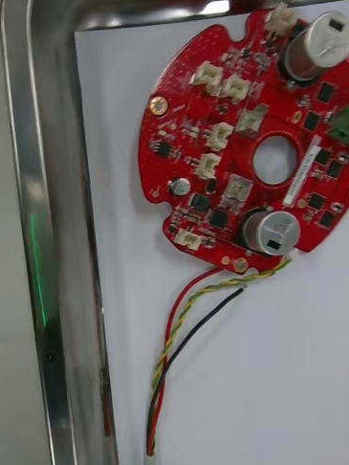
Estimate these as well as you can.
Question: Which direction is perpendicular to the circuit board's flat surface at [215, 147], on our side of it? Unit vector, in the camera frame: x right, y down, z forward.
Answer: [0.22, 0.07, -0.97]

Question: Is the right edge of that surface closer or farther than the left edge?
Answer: Farther

